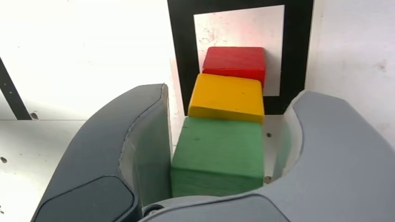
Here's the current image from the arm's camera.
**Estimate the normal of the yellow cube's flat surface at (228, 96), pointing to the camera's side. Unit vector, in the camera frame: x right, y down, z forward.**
[0.04, -0.83, -0.56]

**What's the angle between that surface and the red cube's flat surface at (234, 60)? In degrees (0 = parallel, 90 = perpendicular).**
3 degrees

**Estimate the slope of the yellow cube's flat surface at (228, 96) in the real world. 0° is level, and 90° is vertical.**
89 degrees

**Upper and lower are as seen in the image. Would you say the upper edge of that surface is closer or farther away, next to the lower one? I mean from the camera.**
Farther away

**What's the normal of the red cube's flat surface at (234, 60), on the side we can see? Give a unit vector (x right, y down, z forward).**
[-0.01, -0.84, -0.54]

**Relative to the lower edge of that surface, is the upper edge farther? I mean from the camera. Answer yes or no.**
Yes

